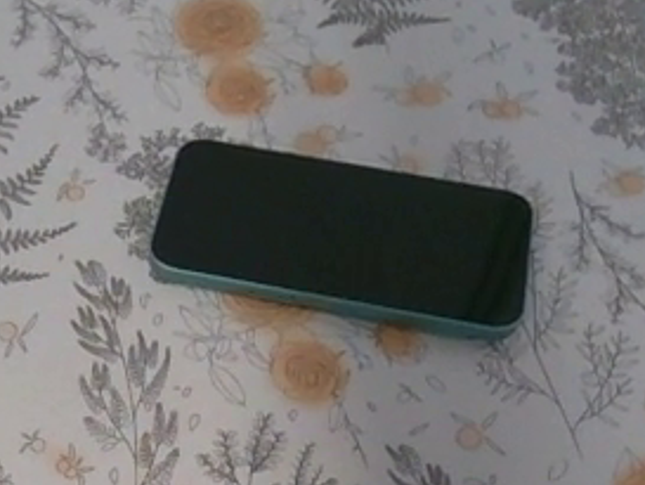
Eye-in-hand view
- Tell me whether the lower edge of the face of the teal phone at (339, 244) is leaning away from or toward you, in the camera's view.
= Toward me
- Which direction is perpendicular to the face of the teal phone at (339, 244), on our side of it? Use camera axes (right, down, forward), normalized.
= x=0.14, y=-0.65, z=-0.75
